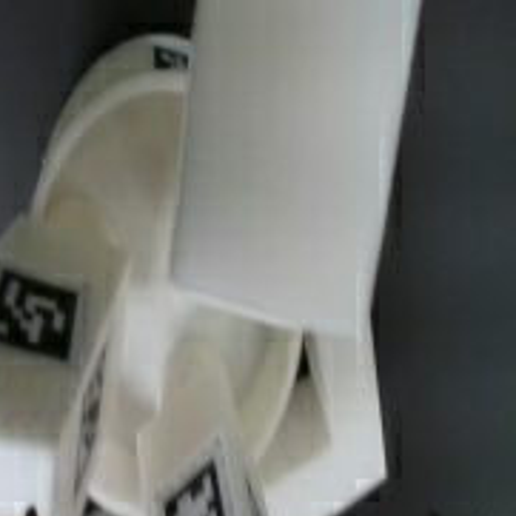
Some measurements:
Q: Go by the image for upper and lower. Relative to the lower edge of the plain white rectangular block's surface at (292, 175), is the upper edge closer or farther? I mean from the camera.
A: Closer.
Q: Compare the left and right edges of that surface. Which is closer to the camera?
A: Left.
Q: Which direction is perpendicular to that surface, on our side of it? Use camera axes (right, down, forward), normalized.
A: x=0.15, y=0.28, z=-0.95
